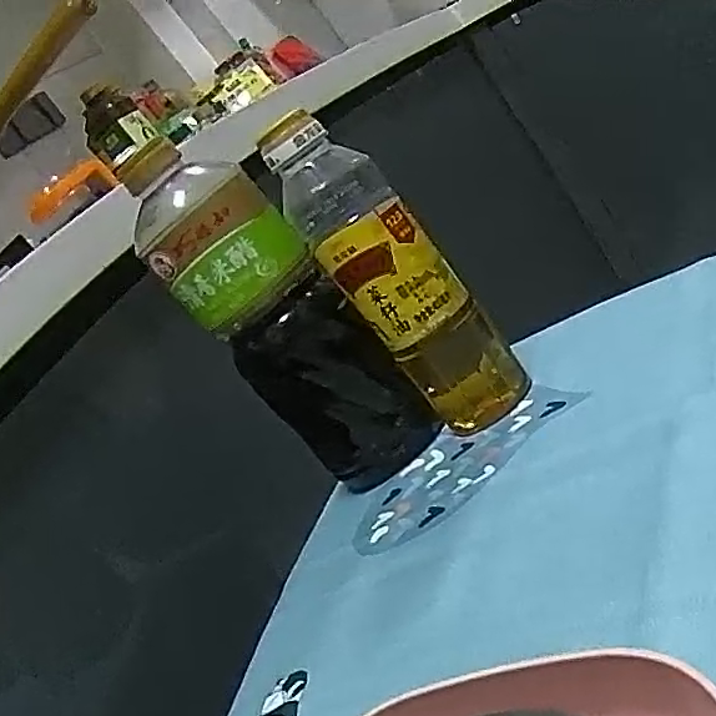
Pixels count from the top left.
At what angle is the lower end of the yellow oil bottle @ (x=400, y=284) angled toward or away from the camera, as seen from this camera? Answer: Away from the camera by 11°
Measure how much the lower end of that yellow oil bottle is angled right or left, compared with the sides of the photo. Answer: Right by 36°
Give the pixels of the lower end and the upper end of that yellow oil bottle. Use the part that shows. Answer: (x=499, y=420) and (x=301, y=152)
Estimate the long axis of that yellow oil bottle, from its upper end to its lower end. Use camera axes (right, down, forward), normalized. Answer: (0.61, 0.76, 0.22)
